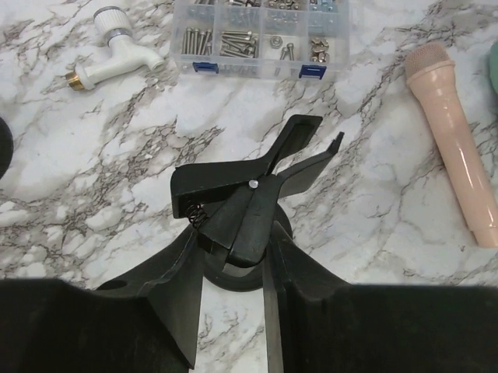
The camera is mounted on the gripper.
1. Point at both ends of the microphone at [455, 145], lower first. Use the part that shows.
[493, 247] and [419, 47]
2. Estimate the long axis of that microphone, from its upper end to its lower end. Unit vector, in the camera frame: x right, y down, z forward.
(0.28, 0.95, -0.10)
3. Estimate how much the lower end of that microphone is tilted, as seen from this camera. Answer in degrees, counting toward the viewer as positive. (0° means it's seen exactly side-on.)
2
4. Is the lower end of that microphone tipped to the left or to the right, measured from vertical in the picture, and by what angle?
Right by 20 degrees.
